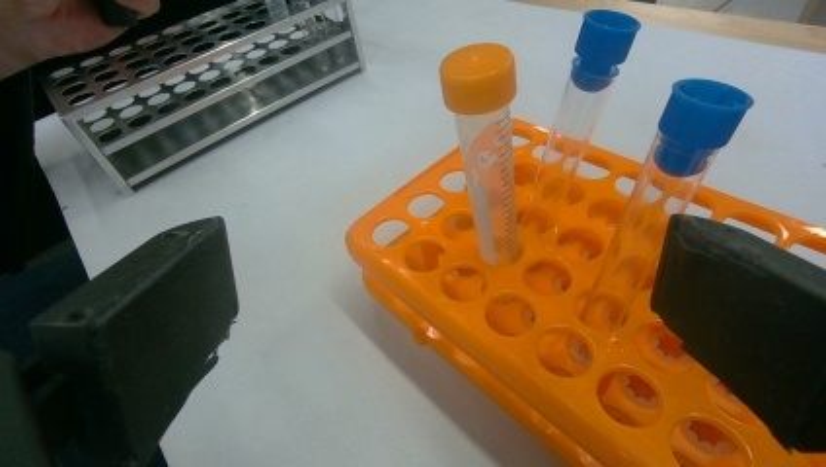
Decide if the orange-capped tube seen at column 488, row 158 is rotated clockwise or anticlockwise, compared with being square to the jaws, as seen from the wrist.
Anticlockwise
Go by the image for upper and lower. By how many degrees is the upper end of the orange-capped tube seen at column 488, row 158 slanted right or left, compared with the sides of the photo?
Left by 7 degrees
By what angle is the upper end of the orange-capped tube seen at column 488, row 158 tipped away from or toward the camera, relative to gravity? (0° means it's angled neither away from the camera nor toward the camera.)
Toward by 4 degrees
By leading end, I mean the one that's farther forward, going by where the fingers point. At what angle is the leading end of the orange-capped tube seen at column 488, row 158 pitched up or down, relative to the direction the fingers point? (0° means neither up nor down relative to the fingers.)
Down by 58 degrees
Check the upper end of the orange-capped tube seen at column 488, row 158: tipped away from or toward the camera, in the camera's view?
Toward
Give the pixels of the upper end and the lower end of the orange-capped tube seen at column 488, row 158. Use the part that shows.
column 473, row 45 and column 501, row 264
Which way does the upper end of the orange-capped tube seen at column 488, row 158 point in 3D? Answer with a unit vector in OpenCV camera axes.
x=-0.23, y=-0.63, z=-0.74
